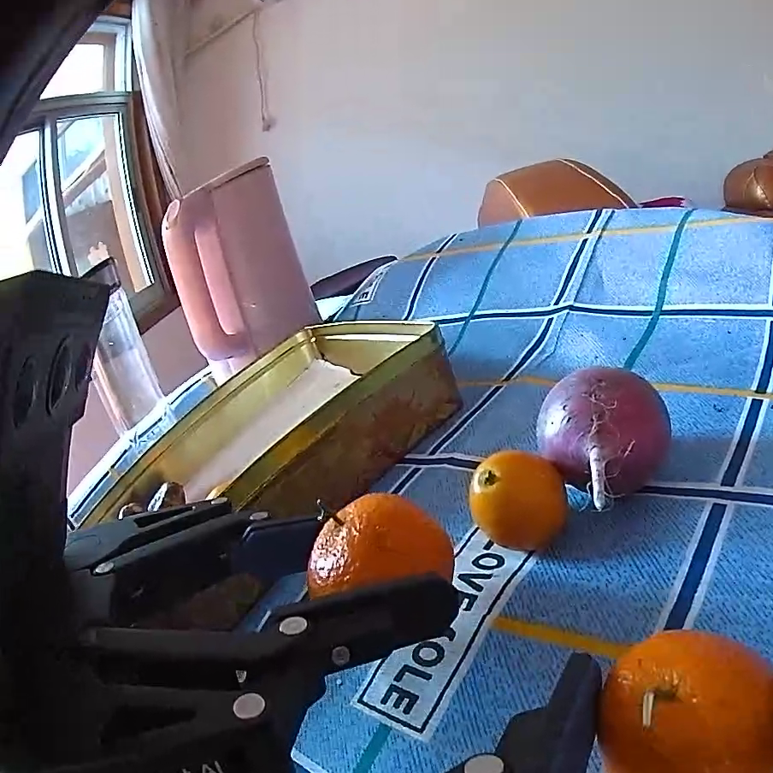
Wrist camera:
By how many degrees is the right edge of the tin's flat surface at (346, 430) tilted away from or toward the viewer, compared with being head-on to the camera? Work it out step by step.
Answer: Normal (right, down, forward): [0.57, 0.08, -0.82]
Result: away by 31°
